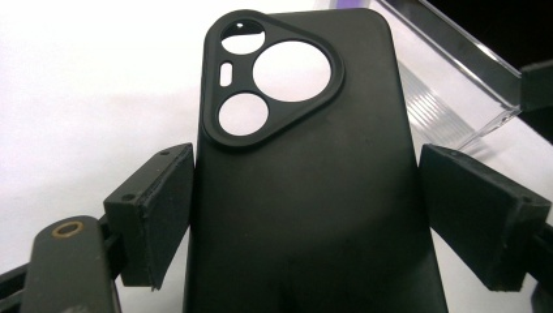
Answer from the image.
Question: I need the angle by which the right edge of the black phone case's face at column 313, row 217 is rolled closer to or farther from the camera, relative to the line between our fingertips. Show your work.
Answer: Normal (right, down, forward): x=-0.05, y=-0.26, z=-0.97
Line between the fingertips: x=1.00, y=0.00, z=0.00
Result: 3 deg closer.

